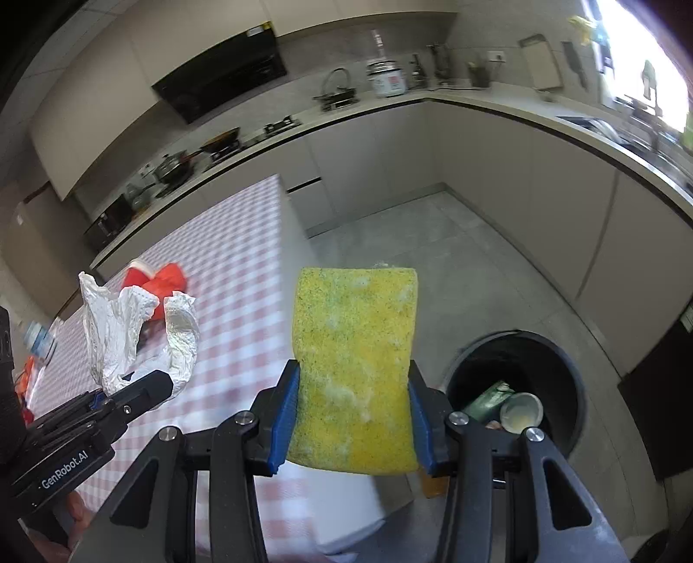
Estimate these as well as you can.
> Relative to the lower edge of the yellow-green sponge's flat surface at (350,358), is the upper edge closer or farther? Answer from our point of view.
farther
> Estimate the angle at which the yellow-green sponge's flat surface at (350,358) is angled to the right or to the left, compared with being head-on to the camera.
to the left by 8°
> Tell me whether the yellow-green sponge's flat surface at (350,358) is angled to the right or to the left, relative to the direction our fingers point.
to the left
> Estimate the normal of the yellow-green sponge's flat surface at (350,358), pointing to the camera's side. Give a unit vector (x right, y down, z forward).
x=-0.16, y=-0.51, z=-0.85
